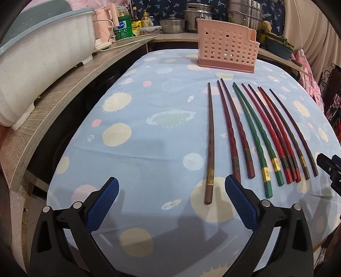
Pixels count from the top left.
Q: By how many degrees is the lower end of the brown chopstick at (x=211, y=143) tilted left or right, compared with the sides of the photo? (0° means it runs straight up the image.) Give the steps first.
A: Ends: lower (x=207, y=204); upper (x=208, y=82)
Result: 0°
